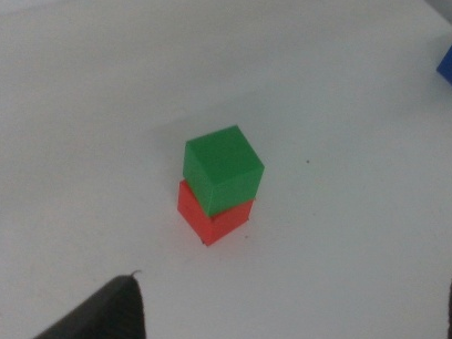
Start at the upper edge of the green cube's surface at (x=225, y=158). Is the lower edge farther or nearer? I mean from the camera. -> Nearer.
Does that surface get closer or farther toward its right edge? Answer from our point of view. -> Farther.
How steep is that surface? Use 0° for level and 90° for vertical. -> 3°.
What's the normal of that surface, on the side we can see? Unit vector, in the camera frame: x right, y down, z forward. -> x=0.15, y=-0.55, z=-0.82
